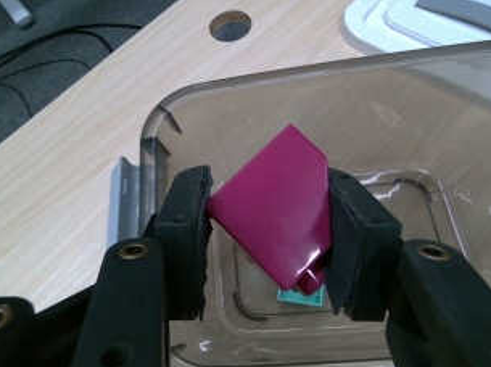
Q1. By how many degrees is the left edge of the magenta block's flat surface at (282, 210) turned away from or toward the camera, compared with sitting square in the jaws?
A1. Away by 4 degrees

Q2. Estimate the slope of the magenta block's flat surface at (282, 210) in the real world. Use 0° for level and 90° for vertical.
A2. 6 degrees

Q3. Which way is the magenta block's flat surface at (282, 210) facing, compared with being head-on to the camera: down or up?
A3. Up

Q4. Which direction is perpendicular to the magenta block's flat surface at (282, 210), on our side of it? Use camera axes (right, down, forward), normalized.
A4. [-0.03, -0.31, -0.95]

